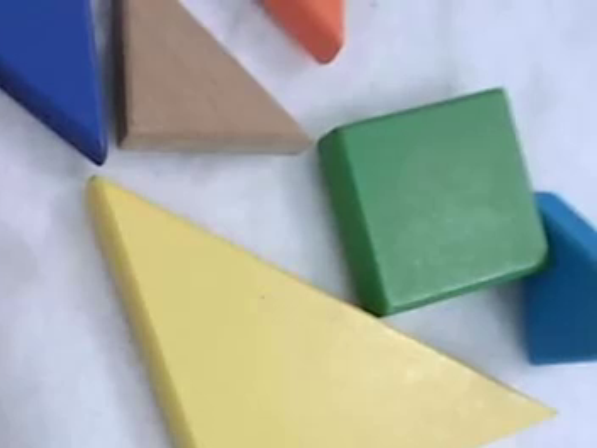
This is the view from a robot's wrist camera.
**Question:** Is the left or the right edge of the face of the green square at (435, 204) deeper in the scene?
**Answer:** Right.

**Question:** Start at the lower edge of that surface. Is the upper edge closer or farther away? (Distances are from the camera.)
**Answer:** Farther away.

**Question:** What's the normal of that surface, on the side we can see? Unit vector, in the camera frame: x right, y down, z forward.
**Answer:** (0.36, -0.22, -0.91)

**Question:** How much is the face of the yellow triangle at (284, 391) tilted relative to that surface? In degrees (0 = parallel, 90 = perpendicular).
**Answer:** 2 deg.

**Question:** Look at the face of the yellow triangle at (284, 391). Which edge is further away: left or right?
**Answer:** Right.

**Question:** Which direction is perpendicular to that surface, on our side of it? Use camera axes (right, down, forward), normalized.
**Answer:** (0.40, -0.23, -0.89)

